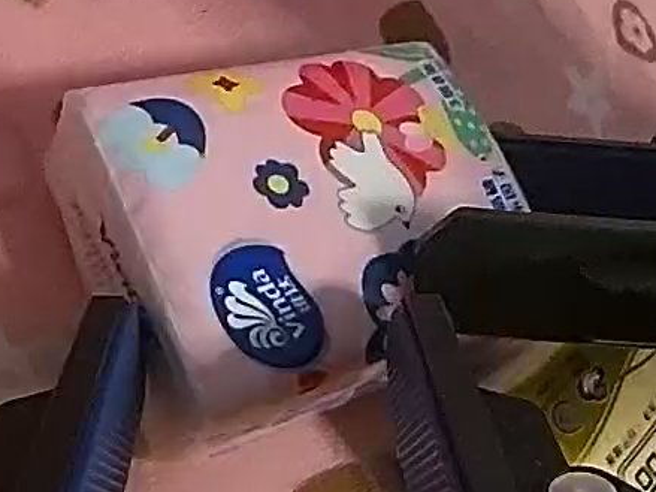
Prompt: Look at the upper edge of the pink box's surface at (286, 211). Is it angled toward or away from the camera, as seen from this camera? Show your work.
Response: Normal (right, down, forward): [0.41, -0.42, -0.81]
Result: Away from the camera.

